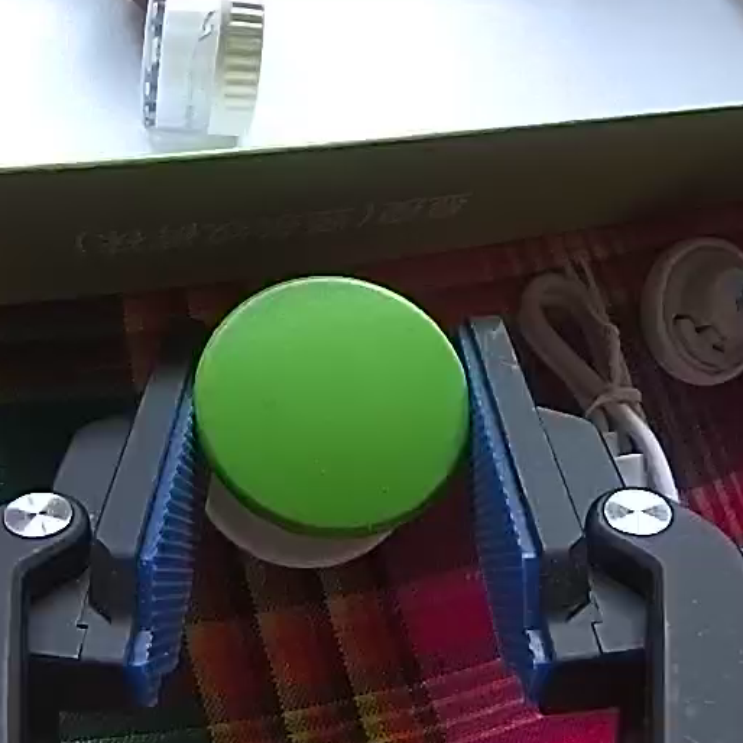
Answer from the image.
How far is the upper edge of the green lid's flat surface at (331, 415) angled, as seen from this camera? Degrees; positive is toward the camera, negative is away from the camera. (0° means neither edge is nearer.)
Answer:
-17
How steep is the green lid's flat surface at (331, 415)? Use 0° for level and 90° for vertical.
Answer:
6°.
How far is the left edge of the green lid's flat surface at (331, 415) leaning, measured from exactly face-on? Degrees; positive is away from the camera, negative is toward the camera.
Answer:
-6
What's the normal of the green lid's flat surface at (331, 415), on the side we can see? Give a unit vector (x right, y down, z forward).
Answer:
x=0.14, y=-0.33, z=-0.93
